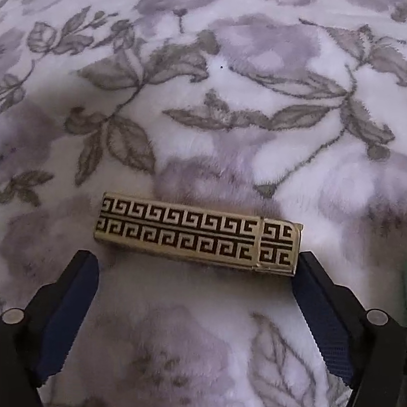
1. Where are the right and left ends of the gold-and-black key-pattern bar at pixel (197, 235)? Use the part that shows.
(298, 252) and (97, 213)
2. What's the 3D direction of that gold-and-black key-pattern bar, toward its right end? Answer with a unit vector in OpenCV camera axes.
(0.97, 0.17, -0.15)
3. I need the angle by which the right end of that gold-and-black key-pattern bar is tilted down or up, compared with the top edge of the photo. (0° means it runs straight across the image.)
11° down
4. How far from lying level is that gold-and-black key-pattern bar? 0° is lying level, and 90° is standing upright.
0°
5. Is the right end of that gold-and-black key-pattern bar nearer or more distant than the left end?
nearer
